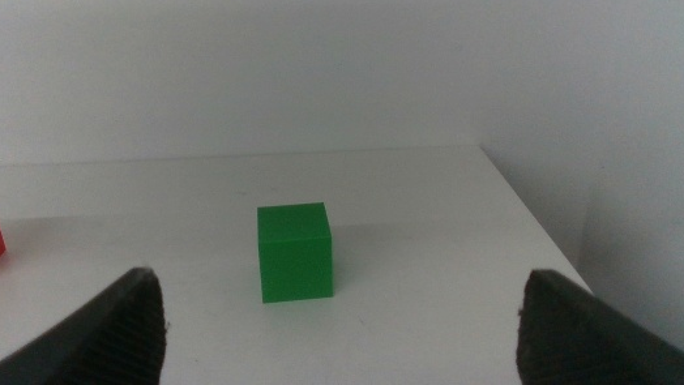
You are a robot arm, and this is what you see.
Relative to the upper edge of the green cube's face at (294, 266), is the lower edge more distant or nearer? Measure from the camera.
More distant.
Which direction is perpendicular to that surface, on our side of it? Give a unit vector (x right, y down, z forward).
[0.16, 0.48, -0.86]
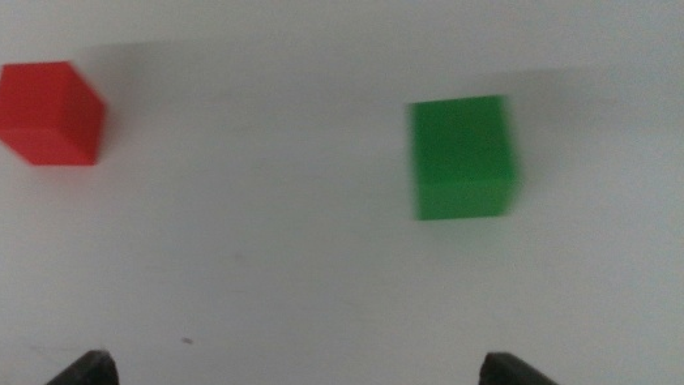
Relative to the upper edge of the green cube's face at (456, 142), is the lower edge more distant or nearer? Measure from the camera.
Nearer.
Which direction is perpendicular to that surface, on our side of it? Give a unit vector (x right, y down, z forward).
[-0.10, -0.42, -0.90]
